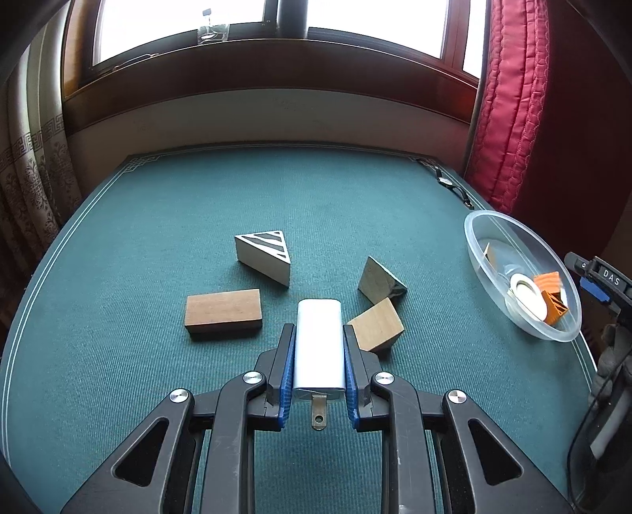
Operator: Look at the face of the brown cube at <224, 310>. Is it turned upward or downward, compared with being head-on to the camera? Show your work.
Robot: Normal (right, down, forward): [0.11, -0.71, -0.70]
Result: upward
